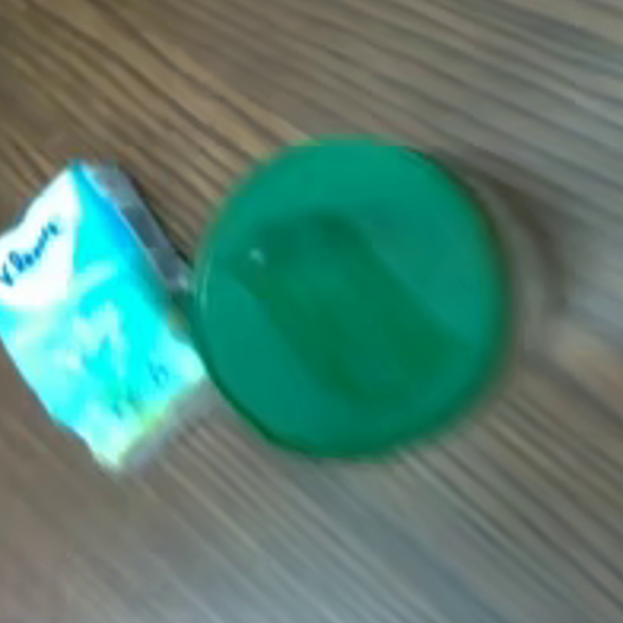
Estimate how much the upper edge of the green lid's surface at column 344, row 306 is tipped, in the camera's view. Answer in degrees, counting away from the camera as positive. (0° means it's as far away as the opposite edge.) -1
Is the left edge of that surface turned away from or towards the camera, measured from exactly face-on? away
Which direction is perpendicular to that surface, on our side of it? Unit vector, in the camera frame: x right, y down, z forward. x=-0.34, y=0.02, z=-0.94
